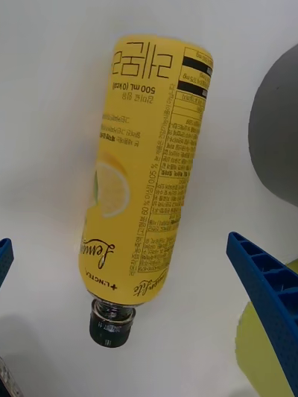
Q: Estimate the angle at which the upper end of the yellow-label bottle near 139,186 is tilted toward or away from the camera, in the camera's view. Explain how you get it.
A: Ends: upper 167,37; lower 108,346
Axis, lower to upper (right, down, forward): (0.19, -0.95, -0.25)
Result: 16 deg toward
